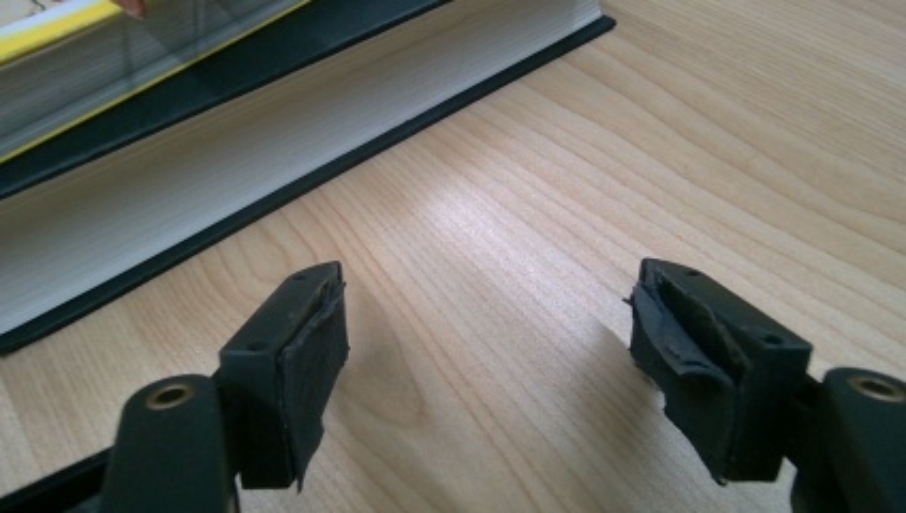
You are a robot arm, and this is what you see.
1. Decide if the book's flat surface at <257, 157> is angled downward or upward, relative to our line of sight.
down
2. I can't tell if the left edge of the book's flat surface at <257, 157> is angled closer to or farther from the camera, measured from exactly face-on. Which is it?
closer
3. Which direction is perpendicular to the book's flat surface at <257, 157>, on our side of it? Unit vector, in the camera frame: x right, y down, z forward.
(0.59, 0.61, -0.53)
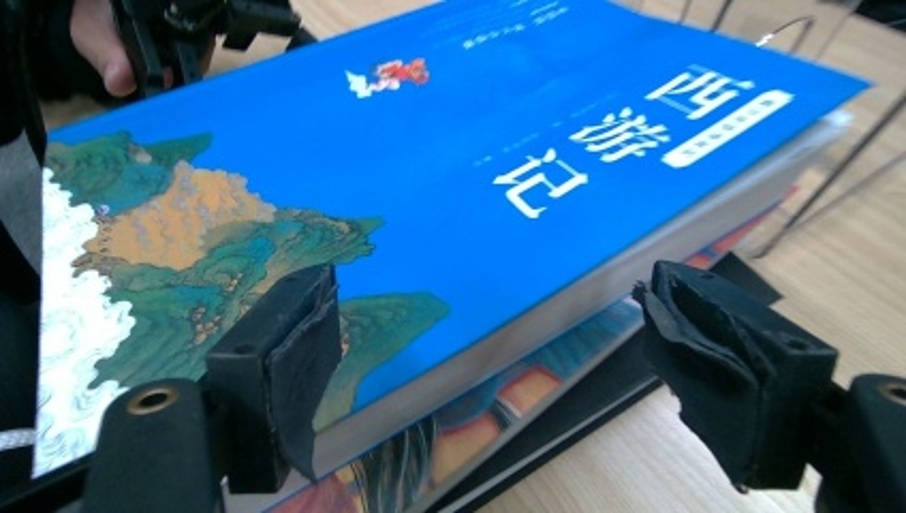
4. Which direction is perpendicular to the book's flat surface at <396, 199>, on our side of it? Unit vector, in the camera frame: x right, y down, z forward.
(-0.05, -0.63, -0.78)
